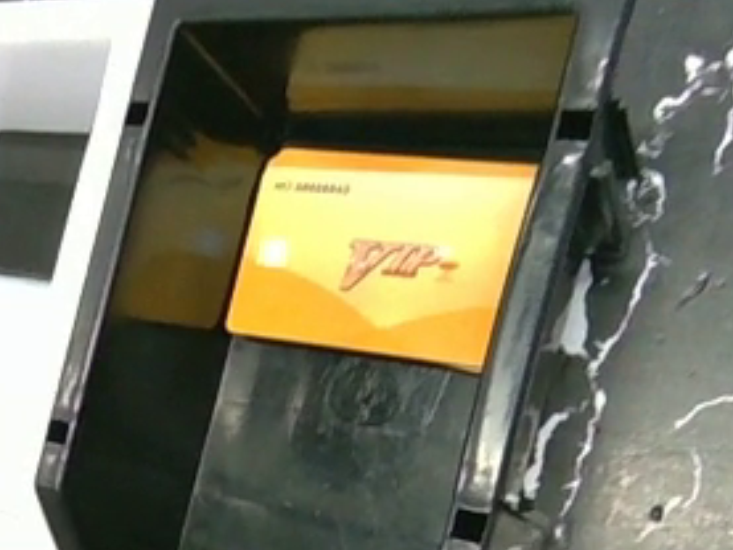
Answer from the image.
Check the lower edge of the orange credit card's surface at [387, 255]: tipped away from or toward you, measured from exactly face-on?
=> Toward
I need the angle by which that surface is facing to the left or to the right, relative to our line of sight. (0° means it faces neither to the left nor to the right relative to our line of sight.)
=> 16 degrees left
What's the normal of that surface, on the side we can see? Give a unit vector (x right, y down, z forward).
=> x=-0.28, y=-0.30, z=-0.91
